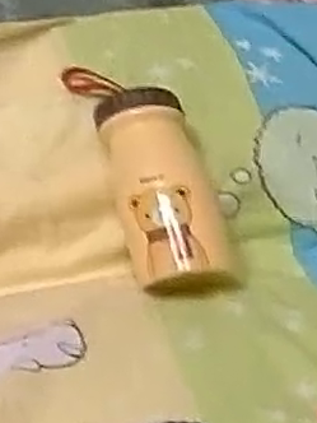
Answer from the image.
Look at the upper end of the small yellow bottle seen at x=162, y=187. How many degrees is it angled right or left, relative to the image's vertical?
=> 17 degrees left
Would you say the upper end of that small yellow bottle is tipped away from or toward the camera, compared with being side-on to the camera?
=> away
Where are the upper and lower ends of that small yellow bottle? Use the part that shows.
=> x=129, y=87 and x=190, y=289
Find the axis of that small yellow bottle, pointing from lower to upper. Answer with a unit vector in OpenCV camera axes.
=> x=-0.21, y=-0.90, z=0.37
